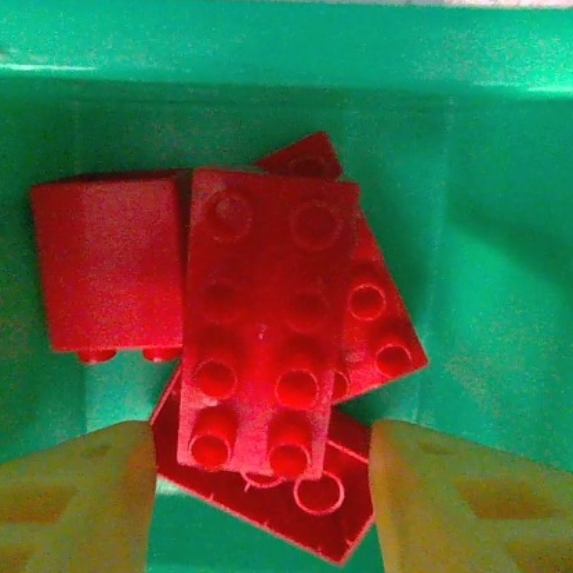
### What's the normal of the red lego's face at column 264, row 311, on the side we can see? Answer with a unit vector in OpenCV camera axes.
[0.00, 0.27, -0.96]

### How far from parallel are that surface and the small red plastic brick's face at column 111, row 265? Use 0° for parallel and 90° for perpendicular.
1°

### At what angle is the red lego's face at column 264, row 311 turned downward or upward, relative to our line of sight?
18° down

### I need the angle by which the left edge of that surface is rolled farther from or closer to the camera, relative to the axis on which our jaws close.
3° farther

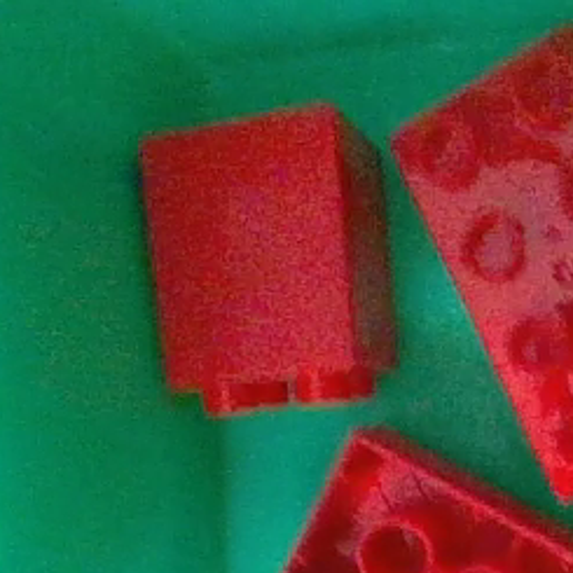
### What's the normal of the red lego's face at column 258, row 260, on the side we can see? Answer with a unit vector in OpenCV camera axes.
[-0.32, -0.10, -0.94]

